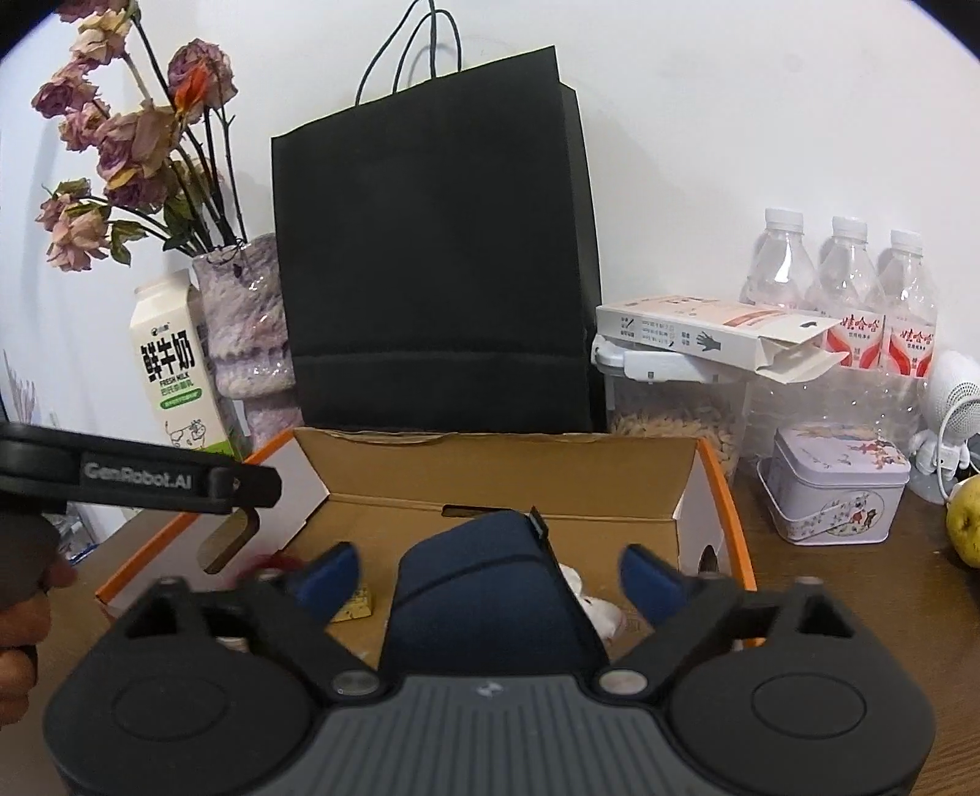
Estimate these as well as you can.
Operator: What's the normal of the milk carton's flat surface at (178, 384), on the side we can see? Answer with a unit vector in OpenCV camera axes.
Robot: (0.34, 0.29, -0.90)
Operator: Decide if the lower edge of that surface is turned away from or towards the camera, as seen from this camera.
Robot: away
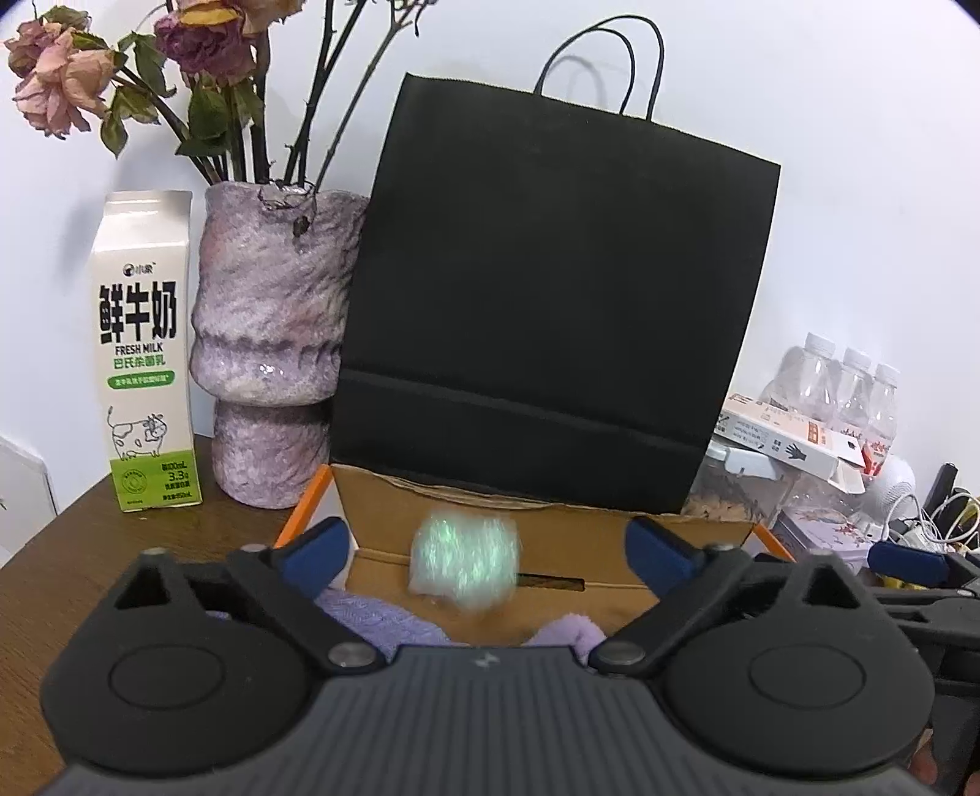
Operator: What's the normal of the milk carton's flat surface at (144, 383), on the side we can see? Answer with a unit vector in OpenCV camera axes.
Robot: (0.59, 0.36, -0.73)
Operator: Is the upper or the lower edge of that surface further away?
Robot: lower
